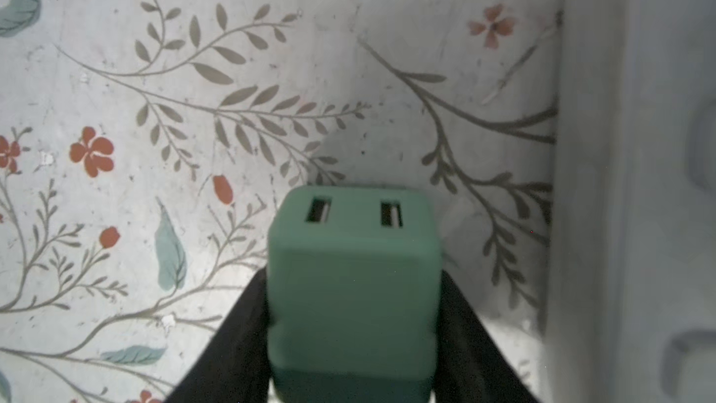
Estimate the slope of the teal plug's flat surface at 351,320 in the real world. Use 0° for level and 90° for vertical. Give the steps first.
Normal (right, down, forward): x=-0.04, y=0.40, z=-0.92
Up: x=-0.14, y=0.43, z=-0.89
Result: 6 degrees
